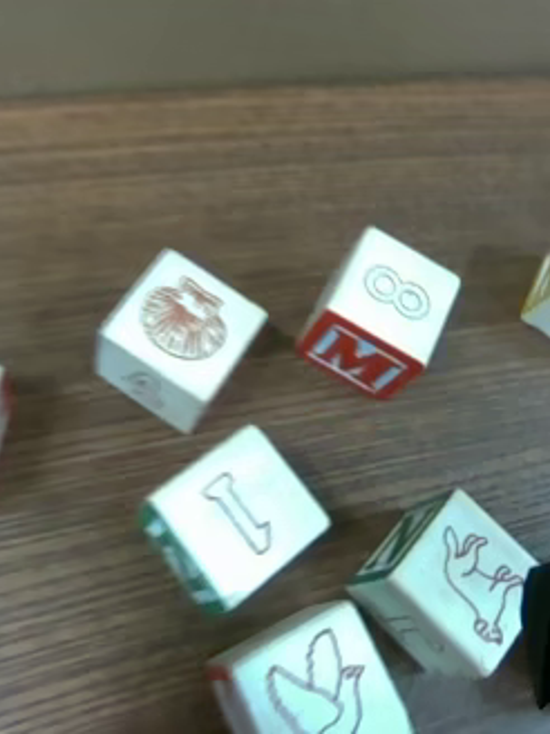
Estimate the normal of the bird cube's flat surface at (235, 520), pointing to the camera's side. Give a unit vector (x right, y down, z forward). (0.28, -0.33, -0.90)
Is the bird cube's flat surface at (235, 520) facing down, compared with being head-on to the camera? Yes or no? No.
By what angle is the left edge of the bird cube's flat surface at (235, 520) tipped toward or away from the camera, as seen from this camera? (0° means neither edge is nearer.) Toward the camera by 14°.
